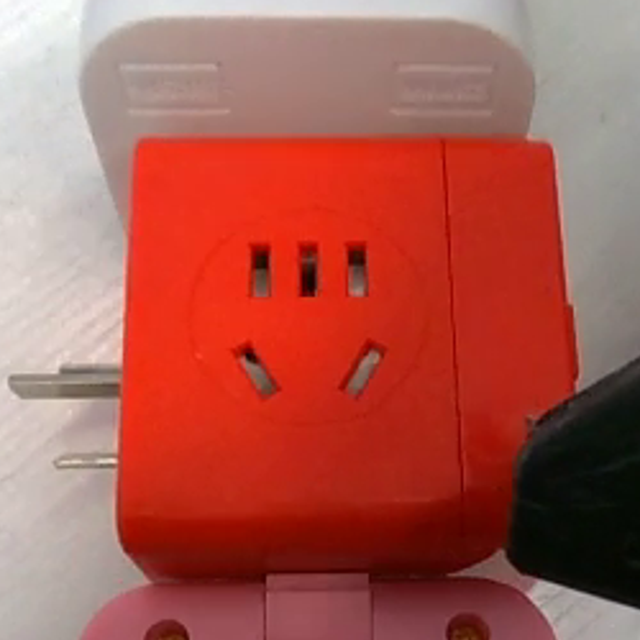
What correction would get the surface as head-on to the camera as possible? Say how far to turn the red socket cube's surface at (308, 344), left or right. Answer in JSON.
{"turn": "right", "degrees": 1}
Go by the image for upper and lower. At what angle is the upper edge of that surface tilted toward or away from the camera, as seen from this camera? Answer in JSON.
{"direction": "away", "degrees": 25}
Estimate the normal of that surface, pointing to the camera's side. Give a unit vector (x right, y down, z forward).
[0.00, -0.44, -0.90]
